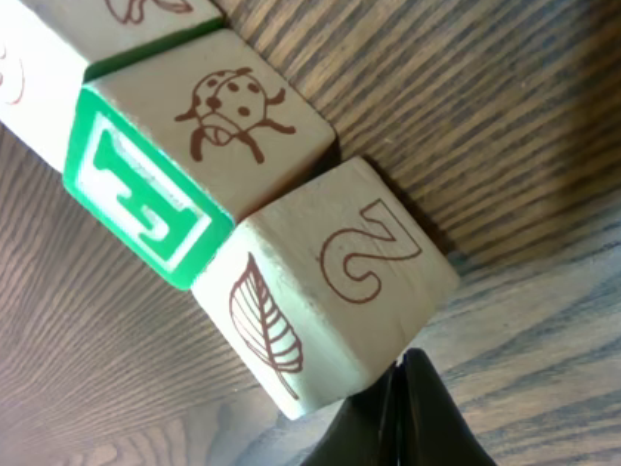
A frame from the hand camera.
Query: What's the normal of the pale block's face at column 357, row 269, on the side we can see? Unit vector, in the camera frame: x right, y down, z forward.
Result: (0.38, -0.38, -0.84)
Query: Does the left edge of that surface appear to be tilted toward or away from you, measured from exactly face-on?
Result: Toward
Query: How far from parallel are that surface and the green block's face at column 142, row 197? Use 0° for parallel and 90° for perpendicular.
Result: 80 degrees
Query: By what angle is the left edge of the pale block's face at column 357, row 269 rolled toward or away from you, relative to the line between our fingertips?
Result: Toward by 32 degrees
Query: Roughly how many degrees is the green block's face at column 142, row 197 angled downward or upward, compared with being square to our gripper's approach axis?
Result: Down by 8 degrees
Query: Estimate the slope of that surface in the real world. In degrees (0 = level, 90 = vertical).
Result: 4 degrees
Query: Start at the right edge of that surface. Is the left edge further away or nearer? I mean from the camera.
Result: Further away
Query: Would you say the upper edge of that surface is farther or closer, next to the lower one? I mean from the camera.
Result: Closer
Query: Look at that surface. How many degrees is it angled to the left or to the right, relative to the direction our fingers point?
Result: Left by 21 degrees
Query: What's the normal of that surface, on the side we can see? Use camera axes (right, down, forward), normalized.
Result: (-0.49, 0.55, -0.68)
